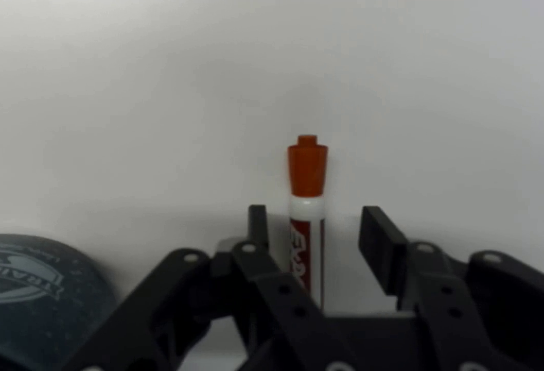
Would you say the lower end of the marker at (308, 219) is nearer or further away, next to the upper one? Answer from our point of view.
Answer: further away
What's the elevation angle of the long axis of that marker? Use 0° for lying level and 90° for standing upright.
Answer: 5 degrees
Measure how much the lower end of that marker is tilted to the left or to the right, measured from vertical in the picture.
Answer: to the right by 1 degree
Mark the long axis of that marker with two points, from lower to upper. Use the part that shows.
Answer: (309, 307) and (307, 135)
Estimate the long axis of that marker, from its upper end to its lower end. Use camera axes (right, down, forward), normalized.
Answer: [0.04, 0.96, 0.28]
